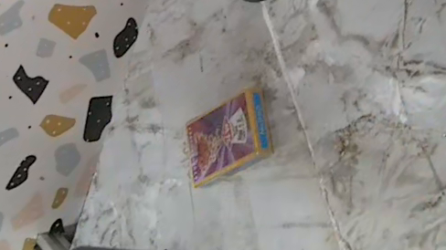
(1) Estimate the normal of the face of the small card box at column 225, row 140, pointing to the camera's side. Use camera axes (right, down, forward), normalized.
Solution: (-0.73, -0.10, -0.67)
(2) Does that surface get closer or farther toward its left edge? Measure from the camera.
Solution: Farther
